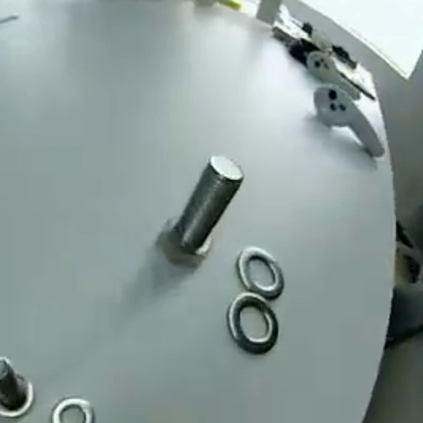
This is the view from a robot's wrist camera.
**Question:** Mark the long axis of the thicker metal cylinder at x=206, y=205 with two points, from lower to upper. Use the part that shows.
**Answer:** x=179, y=250 and x=231, y=160

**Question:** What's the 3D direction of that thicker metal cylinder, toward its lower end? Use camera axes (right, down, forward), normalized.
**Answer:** [-0.42, 0.65, 0.64]

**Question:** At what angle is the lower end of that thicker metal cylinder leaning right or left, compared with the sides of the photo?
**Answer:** 30 degrees left

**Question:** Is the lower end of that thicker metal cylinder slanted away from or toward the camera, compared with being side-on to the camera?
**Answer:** Away from the camera

